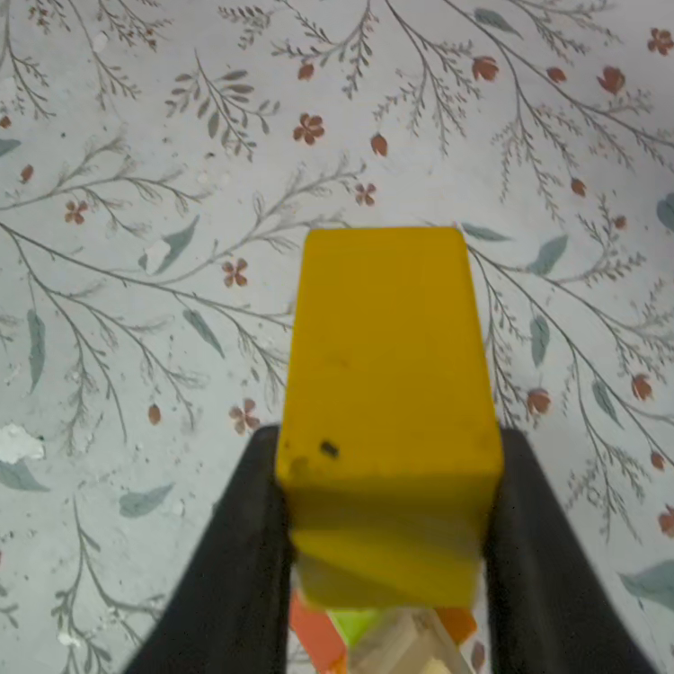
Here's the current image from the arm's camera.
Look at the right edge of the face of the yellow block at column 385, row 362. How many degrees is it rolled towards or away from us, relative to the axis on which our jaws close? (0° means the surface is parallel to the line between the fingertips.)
towards us by 1 degree
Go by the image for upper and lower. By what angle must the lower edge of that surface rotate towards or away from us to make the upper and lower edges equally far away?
turn it away from us by 34 degrees
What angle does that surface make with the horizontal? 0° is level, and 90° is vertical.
37 degrees
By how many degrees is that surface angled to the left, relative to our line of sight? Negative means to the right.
1
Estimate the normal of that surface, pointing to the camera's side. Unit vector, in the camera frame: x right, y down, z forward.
x=-0.07, y=-0.59, z=-0.81
